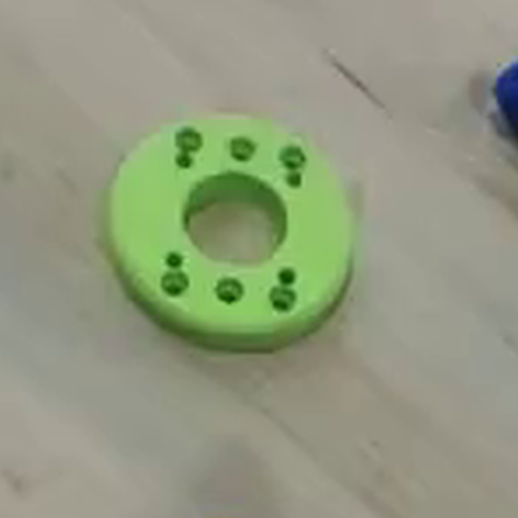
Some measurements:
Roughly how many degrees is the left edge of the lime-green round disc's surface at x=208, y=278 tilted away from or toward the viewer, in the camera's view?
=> 2 degrees toward
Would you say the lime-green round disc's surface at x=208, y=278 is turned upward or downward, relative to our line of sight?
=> up
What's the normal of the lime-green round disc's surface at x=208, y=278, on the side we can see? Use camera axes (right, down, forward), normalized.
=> (0.07, -0.43, -0.90)
